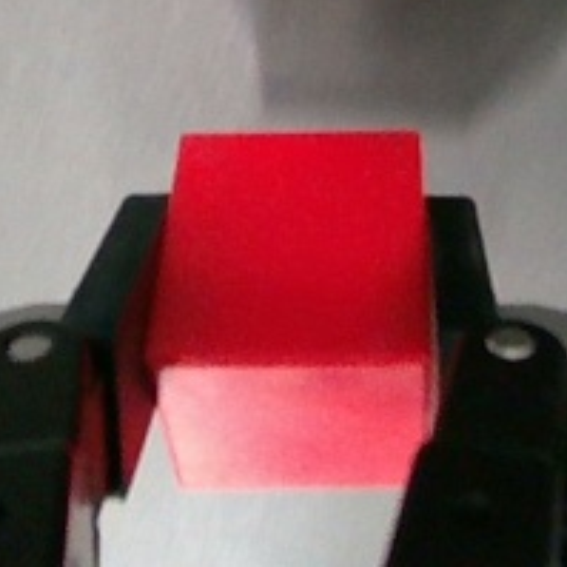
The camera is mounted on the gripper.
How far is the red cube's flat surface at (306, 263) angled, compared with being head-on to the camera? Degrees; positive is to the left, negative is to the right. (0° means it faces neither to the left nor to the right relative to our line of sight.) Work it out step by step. Normal (right, down, forward): (-0.04, -0.48, -0.87)
Result: 2
